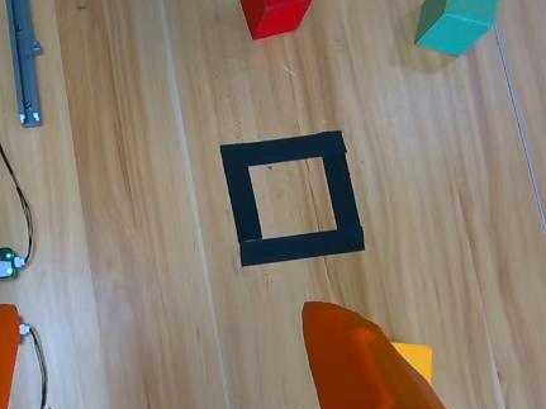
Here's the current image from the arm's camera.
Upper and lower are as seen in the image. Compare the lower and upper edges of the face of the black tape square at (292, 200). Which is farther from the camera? upper
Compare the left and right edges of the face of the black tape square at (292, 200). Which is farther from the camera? right
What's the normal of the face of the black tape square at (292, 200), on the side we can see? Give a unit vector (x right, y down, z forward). (0.27, -0.28, -0.92)
